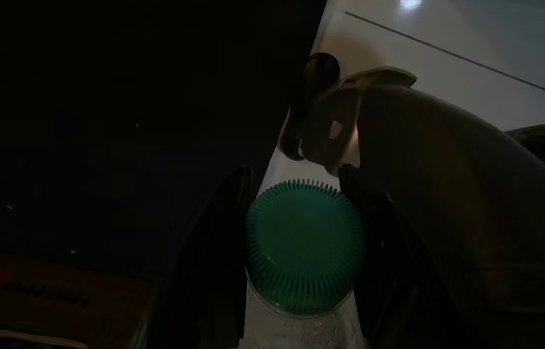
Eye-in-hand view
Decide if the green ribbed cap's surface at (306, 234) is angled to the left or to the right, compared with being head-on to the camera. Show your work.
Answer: Normal (right, down, forward): (0.11, -0.53, -0.84)
Result: to the right
